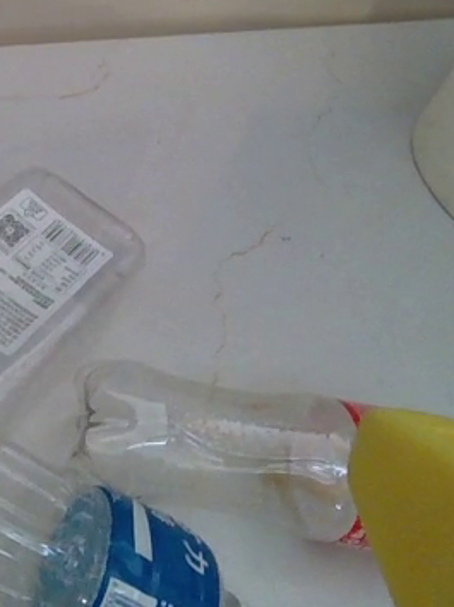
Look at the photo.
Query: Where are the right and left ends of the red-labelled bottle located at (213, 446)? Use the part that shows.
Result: (372, 487) and (74, 411)
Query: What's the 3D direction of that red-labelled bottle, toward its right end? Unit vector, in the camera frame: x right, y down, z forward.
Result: [0.90, 0.23, 0.36]
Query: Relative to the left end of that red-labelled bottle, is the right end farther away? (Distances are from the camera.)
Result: yep
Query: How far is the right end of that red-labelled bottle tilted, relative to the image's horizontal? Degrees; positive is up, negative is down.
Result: -14
